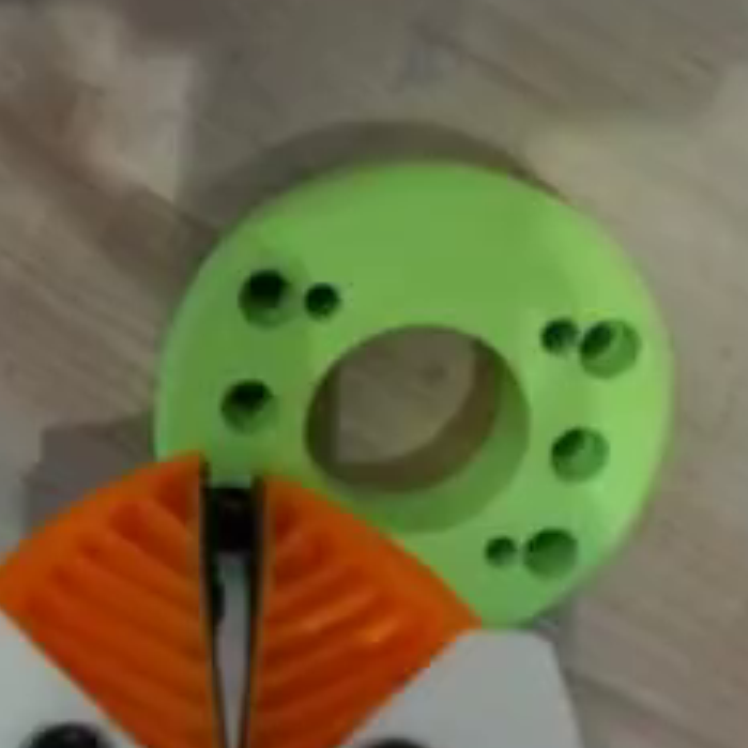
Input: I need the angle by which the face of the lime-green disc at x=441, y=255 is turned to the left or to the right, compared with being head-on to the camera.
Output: 12 degrees to the right
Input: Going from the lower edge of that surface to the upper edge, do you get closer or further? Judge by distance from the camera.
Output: Closer
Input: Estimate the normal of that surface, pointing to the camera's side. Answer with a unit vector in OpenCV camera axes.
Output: x=0.16, y=0.24, z=-0.96
